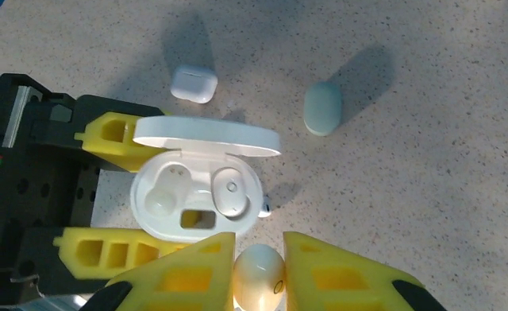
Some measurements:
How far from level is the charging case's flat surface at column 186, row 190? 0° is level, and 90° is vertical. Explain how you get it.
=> Normal (right, down, forward): x=0.22, y=-0.07, z=-0.97
Up: x=-0.20, y=-0.18, z=-0.96
Result: 25°
